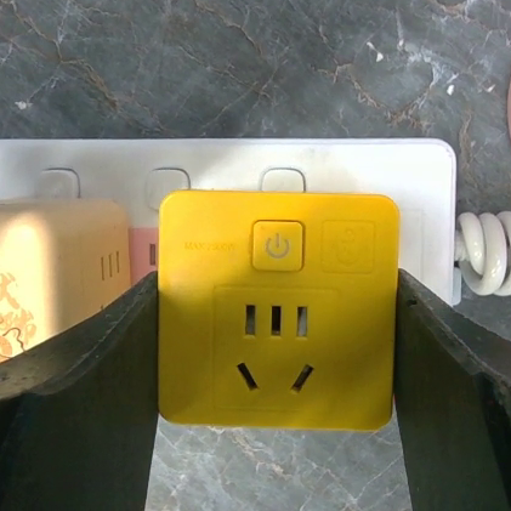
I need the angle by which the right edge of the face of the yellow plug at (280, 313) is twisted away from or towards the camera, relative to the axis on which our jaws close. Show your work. Normal (right, down, forward): x=-0.08, y=0.11, z=-0.99
Line between the fingertips: x=1.00, y=0.00, z=-0.05
Result: towards the camera by 1 degree
